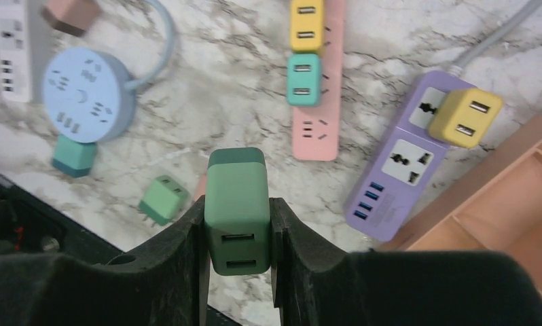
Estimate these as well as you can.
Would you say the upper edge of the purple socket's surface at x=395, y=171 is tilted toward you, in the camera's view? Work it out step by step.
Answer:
Normal (right, down, forward): x=-0.21, y=0.15, z=-0.97
Result: yes
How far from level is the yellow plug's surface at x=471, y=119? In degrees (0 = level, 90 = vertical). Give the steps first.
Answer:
Normal (right, down, forward): x=-0.22, y=0.15, z=-0.96
Up: x=-0.19, y=0.16, z=-0.97
Result: 2 degrees
